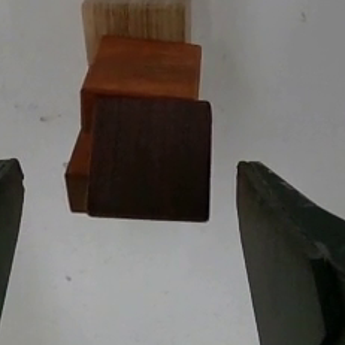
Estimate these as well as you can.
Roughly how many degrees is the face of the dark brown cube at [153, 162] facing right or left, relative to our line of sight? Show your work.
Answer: Normal (right, down, forward): x=0.03, y=0.02, z=-1.00
Result: 0°.
